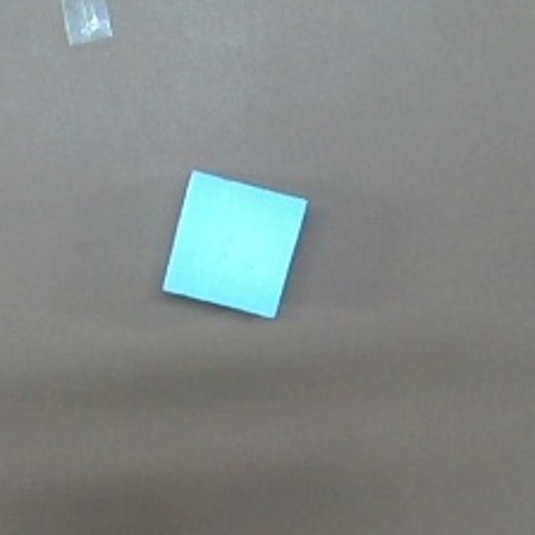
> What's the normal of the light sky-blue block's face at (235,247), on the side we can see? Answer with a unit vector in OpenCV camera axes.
x=0.03, y=0.13, z=-0.99
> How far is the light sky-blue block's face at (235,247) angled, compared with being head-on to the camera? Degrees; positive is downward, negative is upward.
6
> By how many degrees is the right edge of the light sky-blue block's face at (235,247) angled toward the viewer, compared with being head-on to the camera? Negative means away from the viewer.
0
